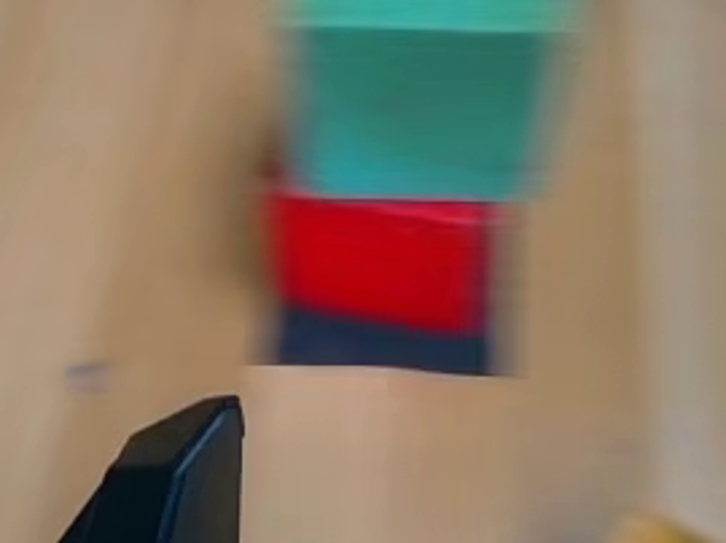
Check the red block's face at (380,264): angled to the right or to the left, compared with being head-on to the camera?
Left.

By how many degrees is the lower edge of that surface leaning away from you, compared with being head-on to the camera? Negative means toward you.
56

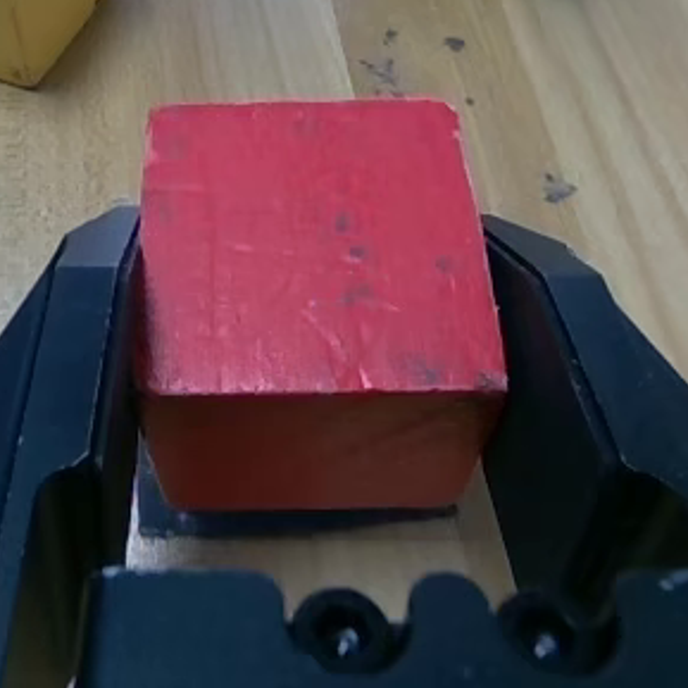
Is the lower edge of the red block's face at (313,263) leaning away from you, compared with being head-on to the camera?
No.

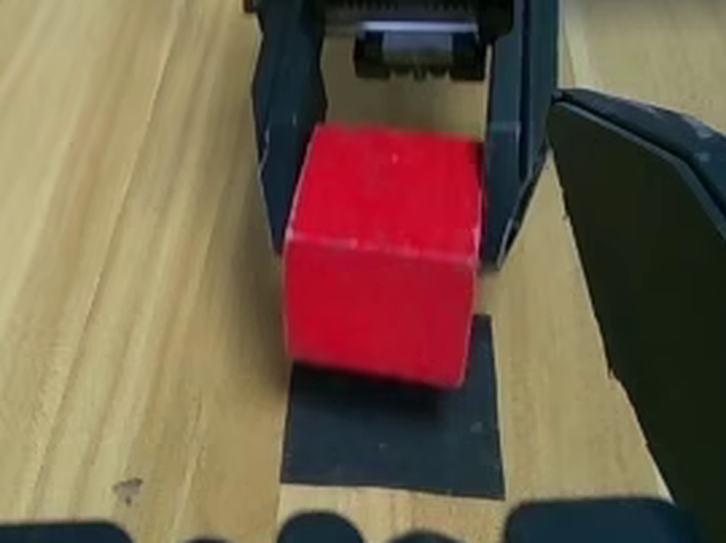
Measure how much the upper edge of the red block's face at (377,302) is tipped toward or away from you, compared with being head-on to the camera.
42 deg toward.

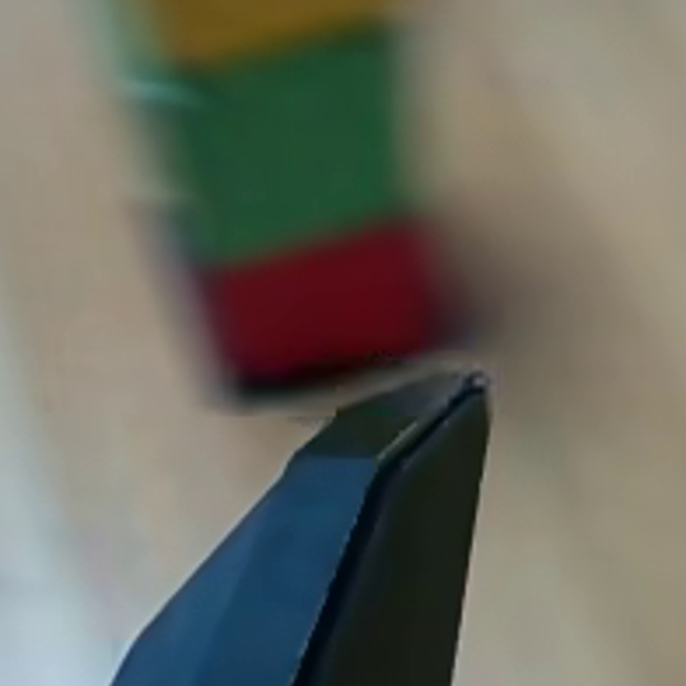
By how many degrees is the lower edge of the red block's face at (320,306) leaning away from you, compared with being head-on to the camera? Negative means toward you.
48

